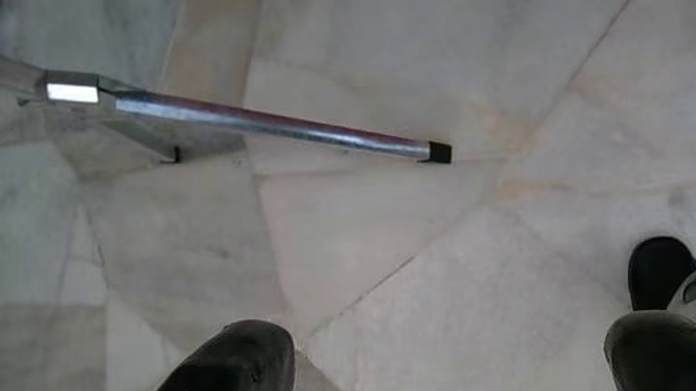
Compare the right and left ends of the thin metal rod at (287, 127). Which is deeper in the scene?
the right end

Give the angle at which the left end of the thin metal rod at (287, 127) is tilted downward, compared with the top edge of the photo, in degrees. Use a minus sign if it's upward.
-9

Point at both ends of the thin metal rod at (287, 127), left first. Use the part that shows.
(111, 99) and (437, 152)

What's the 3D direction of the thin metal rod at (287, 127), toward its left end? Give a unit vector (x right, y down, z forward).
x=-0.84, y=-0.06, z=-0.53

